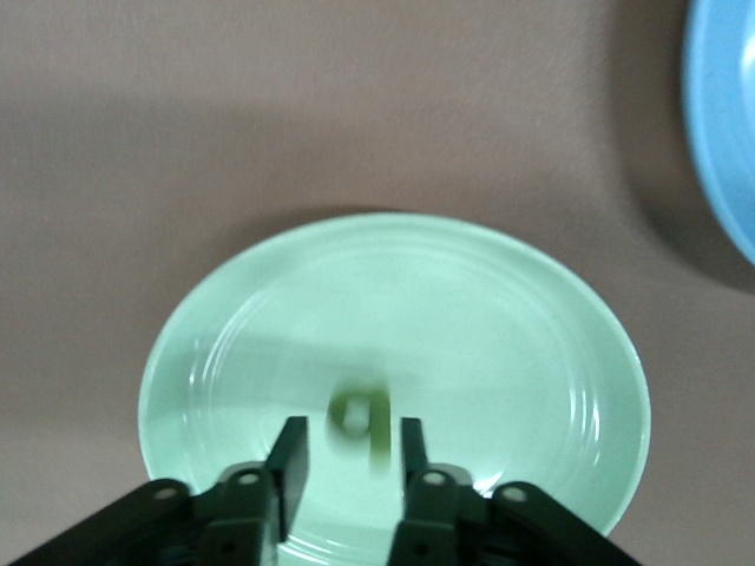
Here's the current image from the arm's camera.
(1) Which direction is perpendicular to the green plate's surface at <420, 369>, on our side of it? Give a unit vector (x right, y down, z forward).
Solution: [-0.03, 0.39, -0.92]
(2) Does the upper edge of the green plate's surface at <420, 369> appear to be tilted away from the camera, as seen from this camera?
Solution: no
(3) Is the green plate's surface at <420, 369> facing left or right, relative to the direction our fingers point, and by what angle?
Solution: left by 2 degrees
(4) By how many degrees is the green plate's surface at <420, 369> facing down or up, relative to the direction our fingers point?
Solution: down by 18 degrees
